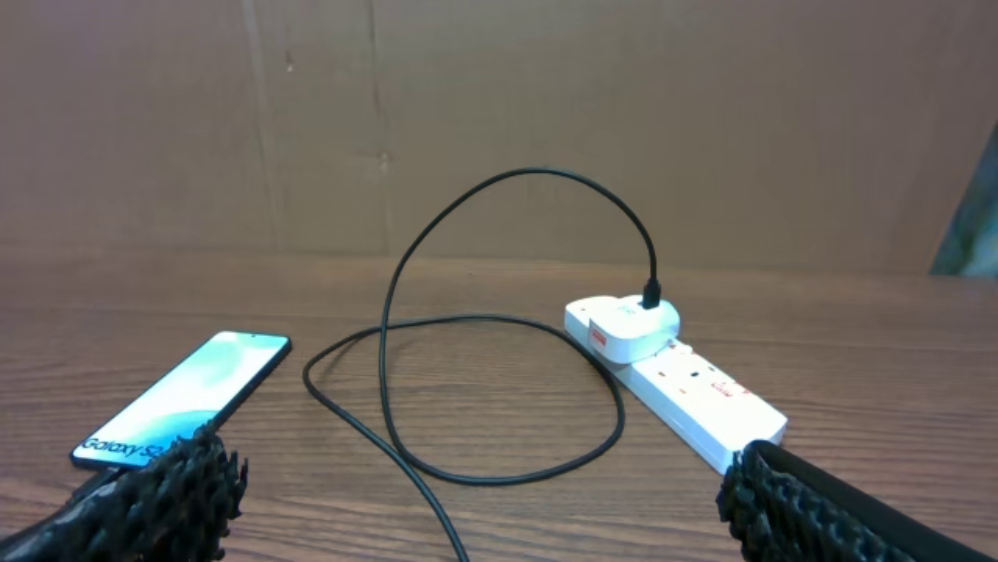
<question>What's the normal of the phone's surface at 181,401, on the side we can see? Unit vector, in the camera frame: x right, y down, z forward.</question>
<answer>x=-0.01, y=-0.90, z=-0.44</answer>
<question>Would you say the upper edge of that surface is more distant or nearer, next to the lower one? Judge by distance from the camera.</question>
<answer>More distant.</answer>
